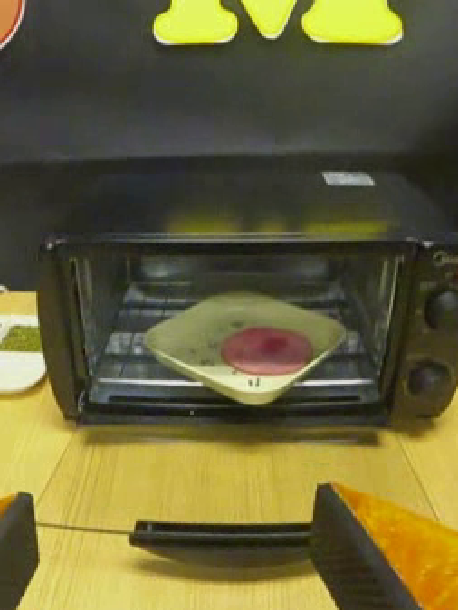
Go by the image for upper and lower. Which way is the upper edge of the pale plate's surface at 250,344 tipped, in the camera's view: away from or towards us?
away

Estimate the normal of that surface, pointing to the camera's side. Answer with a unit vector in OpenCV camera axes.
(0.01, -0.86, -0.51)

